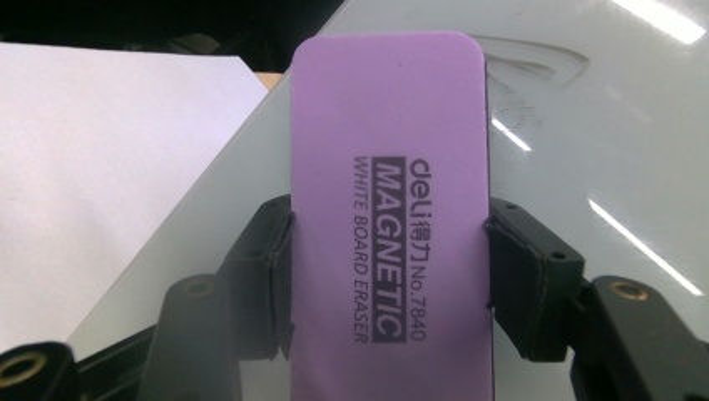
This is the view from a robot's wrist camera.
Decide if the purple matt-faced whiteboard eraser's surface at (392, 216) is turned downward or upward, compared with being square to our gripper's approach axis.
upward
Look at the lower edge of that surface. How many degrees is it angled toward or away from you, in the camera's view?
3° away from me
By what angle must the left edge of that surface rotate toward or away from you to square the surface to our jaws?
turn it 5° toward me
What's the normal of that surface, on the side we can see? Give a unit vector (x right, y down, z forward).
(-0.07, 0.00, -1.00)
